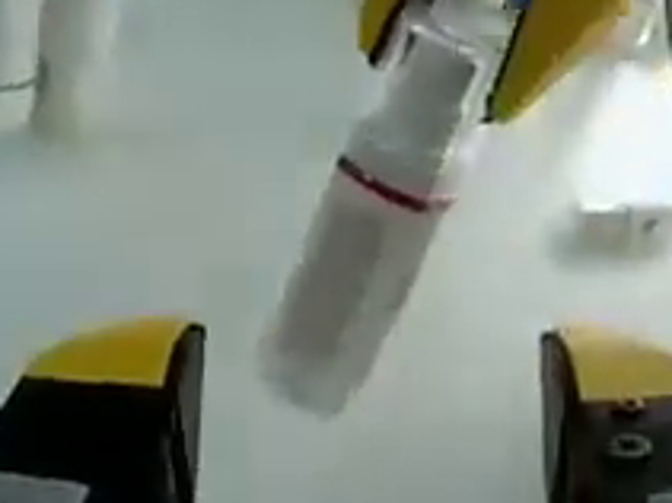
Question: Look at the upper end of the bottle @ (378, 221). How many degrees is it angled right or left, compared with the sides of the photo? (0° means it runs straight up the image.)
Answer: Right by 24°

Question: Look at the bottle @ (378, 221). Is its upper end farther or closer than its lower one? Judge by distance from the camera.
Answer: Closer

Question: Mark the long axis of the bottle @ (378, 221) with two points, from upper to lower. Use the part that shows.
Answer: (459, 35) and (294, 403)

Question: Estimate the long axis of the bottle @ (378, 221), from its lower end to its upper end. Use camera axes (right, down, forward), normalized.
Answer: [0.34, -0.80, -0.50]

